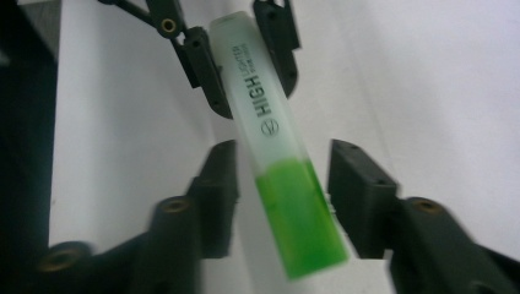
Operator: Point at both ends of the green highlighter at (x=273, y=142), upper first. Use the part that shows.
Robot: (x=228, y=15) and (x=318, y=270)
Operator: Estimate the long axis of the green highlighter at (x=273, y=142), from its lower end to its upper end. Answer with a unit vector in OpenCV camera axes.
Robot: [-0.31, -0.92, 0.22]
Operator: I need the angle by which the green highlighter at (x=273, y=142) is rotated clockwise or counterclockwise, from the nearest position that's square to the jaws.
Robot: 21 deg counterclockwise.
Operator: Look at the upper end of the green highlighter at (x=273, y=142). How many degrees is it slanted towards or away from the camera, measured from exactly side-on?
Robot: 16 deg away.
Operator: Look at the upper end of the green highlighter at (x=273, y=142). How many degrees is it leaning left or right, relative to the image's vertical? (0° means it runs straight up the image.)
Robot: 19 deg left.
